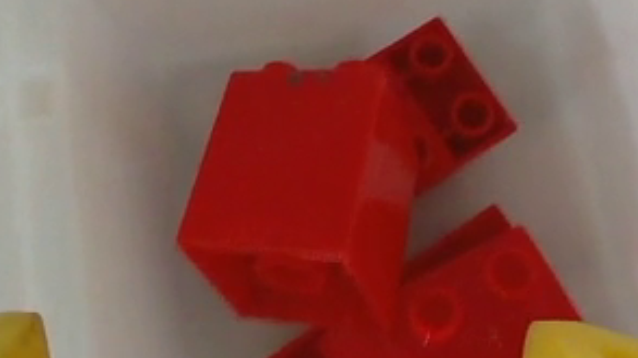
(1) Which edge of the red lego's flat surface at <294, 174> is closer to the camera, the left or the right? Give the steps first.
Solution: Normal (right, down, forward): (-0.22, -0.57, -0.79)
Result: right
